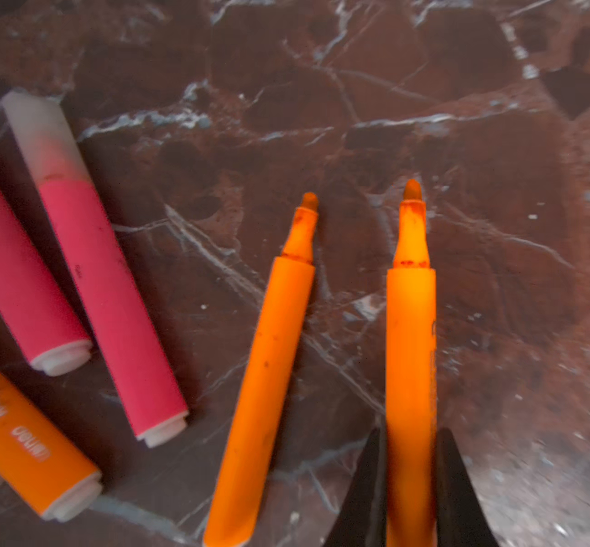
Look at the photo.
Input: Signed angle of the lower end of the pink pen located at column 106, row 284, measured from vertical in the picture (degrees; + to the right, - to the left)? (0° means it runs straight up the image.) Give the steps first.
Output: Ends: lower column 164, row 442; upper column 35, row 93
Result: 20
